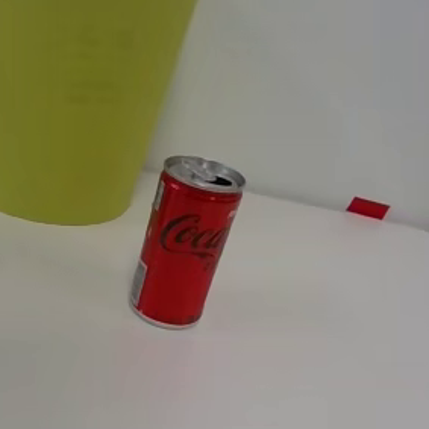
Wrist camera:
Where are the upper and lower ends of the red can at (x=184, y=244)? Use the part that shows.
(x=205, y=159) and (x=163, y=325)
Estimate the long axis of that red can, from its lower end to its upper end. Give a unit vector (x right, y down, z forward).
(0.23, -0.90, -0.38)
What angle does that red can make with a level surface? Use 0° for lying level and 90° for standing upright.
88 degrees.
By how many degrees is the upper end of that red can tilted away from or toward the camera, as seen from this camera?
26 degrees toward.
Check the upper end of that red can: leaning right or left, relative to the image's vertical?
Right.
